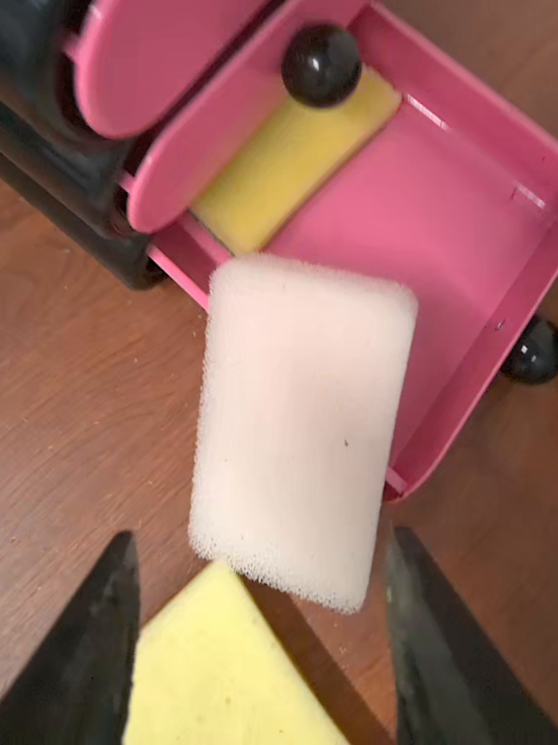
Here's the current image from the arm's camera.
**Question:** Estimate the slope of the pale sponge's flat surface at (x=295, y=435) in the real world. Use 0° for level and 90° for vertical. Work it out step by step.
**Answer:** Normal (right, down, forward): x=-0.13, y=0.16, z=-0.98
Up: x=0.07, y=-0.18, z=-0.98
Result: 23°.

